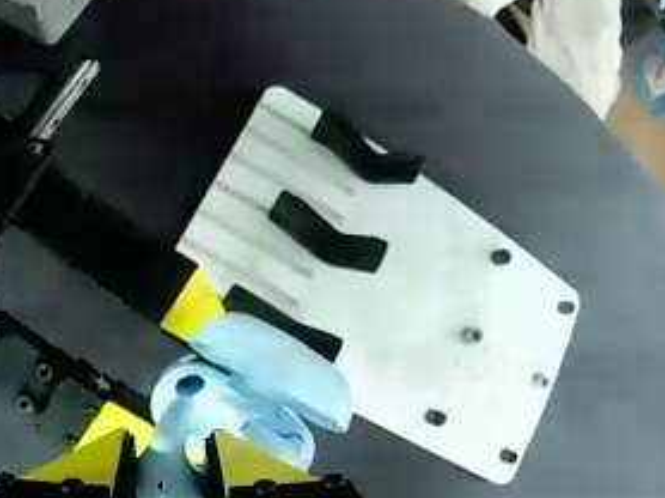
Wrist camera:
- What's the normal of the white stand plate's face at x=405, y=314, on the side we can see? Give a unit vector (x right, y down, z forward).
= (0.35, -0.13, -0.93)
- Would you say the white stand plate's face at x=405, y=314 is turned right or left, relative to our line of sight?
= Right.
